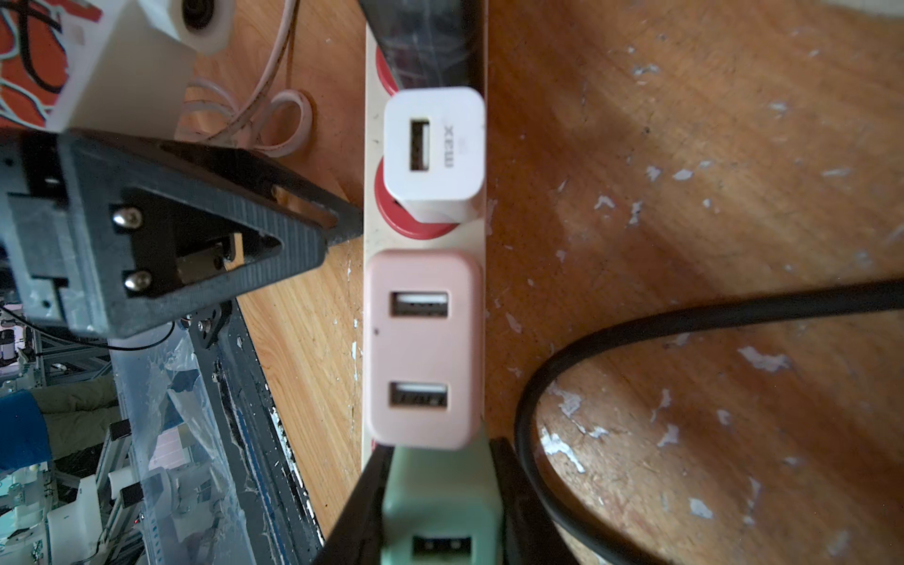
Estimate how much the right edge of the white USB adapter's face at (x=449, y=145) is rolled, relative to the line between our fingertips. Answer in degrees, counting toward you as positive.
7
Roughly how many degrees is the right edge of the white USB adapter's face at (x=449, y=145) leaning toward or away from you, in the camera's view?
7° toward
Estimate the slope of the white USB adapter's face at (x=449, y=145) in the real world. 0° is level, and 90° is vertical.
28°
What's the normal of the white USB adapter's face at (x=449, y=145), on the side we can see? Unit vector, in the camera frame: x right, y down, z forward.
(-0.10, -0.02, -1.00)
